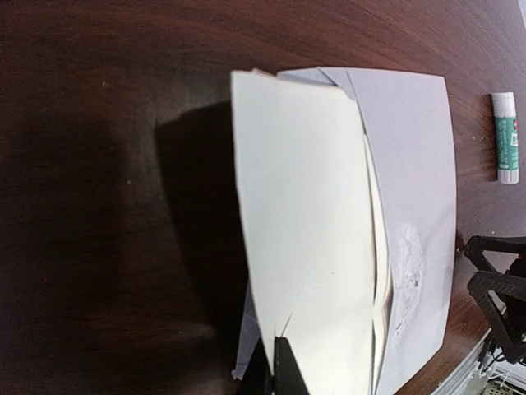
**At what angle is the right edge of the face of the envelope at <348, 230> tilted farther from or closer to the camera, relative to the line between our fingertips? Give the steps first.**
Normal (right, down, forward): (0.47, 0.10, -0.88)
Line between the fingertips: (1.00, 0.00, -0.03)
Result: 30° farther.

